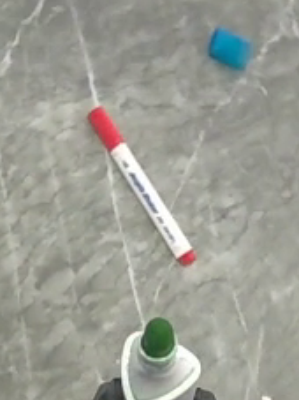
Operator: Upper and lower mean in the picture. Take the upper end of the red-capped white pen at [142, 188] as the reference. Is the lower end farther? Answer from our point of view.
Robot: No
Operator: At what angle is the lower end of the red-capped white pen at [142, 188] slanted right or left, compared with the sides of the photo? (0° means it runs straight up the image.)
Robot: Right by 32 deg
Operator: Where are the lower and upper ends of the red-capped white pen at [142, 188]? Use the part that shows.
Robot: [190, 263] and [92, 109]
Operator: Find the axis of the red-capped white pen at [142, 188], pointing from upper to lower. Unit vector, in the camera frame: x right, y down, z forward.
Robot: x=0.53, y=0.82, z=-0.21
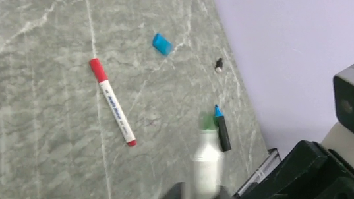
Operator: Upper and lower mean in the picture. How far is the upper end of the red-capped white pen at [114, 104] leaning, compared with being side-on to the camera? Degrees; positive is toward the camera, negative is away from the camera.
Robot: -8
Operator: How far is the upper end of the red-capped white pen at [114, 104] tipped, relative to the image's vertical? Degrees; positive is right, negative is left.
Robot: -25
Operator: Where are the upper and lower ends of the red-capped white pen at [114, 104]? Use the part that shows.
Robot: [93, 59] and [133, 146]
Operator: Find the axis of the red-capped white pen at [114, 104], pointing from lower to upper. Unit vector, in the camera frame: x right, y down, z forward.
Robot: x=-0.38, y=-0.92, z=0.07
